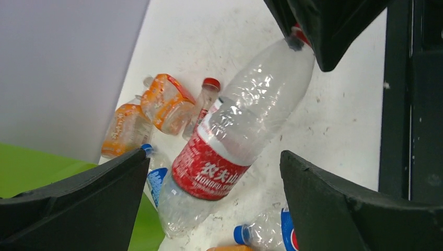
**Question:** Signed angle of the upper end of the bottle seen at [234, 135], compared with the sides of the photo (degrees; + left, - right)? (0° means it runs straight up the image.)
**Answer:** -34

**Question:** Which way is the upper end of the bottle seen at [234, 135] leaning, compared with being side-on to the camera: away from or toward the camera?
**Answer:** toward the camera

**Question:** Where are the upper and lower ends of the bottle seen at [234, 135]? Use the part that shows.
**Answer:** [303, 34] and [165, 235]

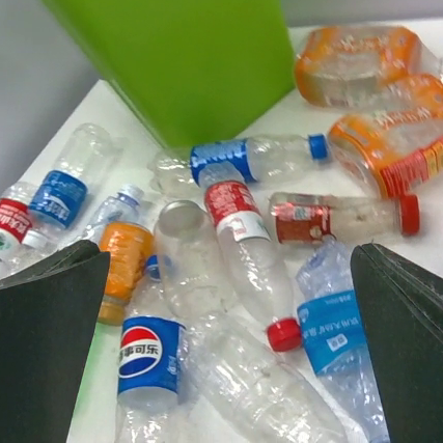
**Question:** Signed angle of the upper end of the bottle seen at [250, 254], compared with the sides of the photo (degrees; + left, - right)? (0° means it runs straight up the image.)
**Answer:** 22

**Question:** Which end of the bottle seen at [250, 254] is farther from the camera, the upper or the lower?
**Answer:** the upper end

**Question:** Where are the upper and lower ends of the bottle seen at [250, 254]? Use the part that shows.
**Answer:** [214, 163] and [288, 351]

